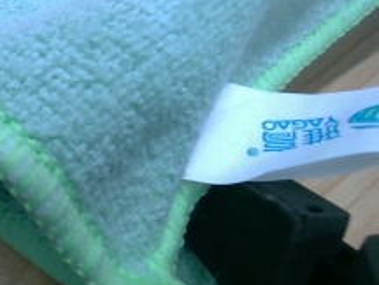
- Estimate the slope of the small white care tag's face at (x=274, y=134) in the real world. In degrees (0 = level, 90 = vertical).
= 29°
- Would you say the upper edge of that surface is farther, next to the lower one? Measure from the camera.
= yes
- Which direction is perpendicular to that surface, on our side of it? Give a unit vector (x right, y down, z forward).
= (-0.09, -0.53, -0.84)
